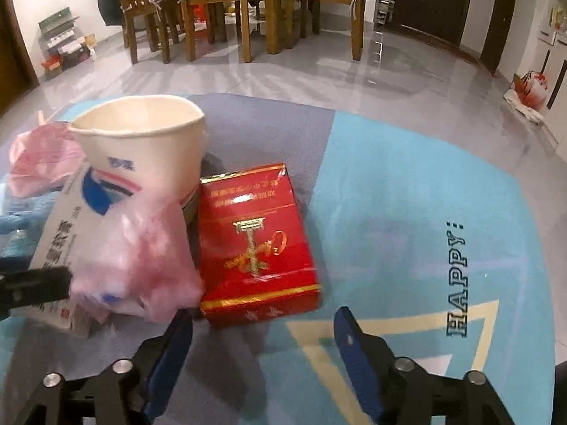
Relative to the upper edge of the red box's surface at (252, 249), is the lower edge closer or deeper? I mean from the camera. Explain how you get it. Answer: Normal (right, down, forward): (0.00, -0.58, -0.82)
Result: closer
